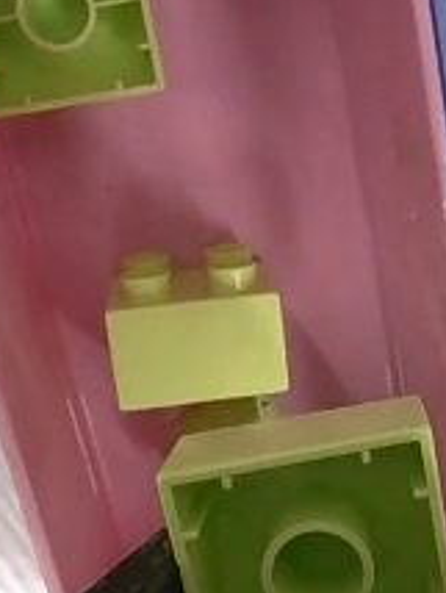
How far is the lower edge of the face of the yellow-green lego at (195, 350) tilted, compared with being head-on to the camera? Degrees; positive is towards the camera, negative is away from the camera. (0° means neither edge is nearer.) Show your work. Normal (right, down, forward): [0.03, 0.17, -0.99]
Result: -13
